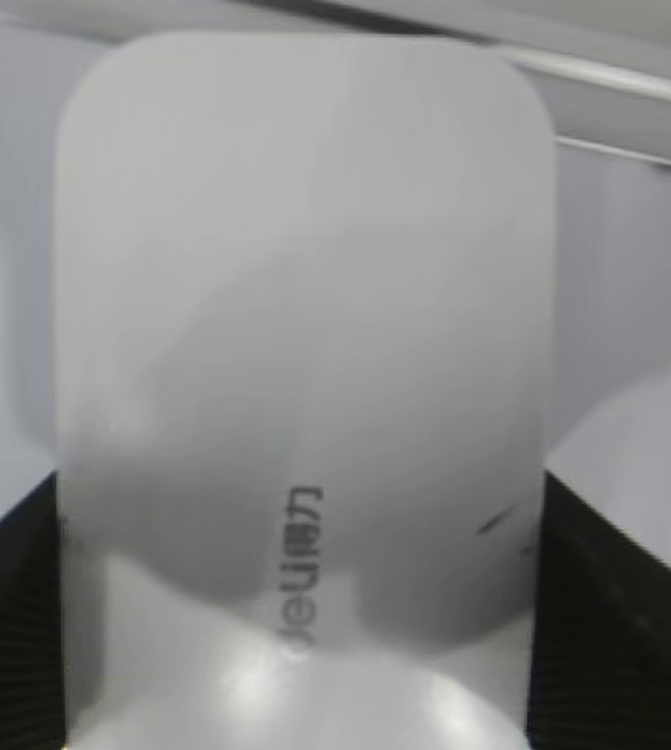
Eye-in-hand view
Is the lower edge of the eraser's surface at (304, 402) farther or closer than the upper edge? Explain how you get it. Normal (right, down, forward): x=0.04, y=0.13, z=-0.99
Result: Farther
